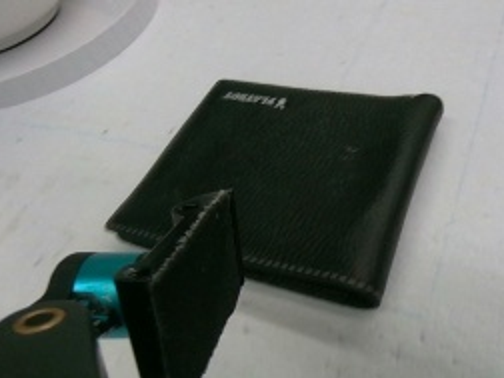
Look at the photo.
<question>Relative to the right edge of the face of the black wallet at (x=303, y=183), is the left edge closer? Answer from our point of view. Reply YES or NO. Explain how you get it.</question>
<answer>Normal (right, down, forward): (-0.30, -0.64, -0.70)
Result: NO</answer>
